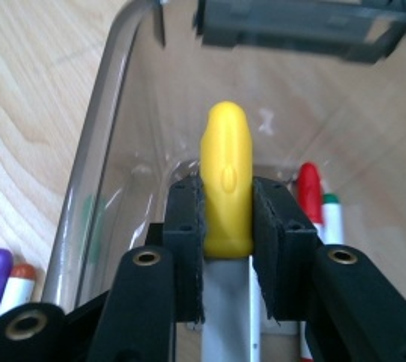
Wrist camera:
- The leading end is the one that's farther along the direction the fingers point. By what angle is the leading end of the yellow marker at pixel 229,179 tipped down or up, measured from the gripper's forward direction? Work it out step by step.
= Ends: upper 231,101; lower 227,257
Axis, lower to upper (right, down, forward): x=0.05, y=-0.95, z=0.30
Fingers: x=-0.02, y=-0.31, z=0.95
Result: up by 55 degrees
